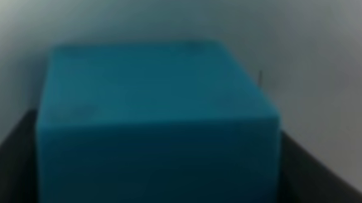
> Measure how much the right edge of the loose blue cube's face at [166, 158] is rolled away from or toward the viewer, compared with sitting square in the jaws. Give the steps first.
Normal (right, down, forward): x=0.22, y=0.35, z=-0.91
Line between the fingertips: x=0.99, y=-0.01, z=0.15
Result: 4 degrees away from the viewer
